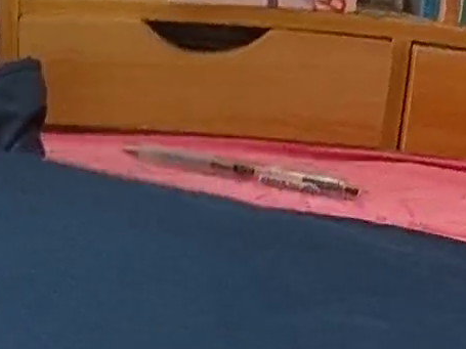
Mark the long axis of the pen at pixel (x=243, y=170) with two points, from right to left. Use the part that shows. (x=360, y=192) and (x=126, y=149)
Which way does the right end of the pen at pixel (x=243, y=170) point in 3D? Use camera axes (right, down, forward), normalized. x=0.94, y=0.17, z=-0.29
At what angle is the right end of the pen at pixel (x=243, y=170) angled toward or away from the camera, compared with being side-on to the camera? 17 deg toward the camera
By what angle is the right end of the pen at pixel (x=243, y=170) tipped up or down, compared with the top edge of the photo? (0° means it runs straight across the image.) 10 deg down
